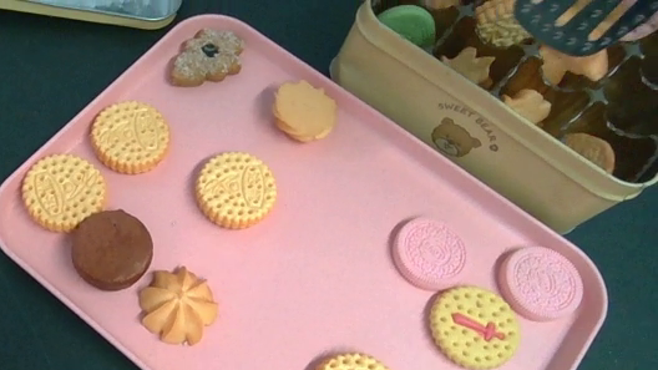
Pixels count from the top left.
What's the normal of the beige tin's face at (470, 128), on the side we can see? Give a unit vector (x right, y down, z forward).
(-0.50, 0.59, -0.63)
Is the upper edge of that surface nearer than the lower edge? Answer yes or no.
Yes
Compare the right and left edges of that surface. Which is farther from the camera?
Left
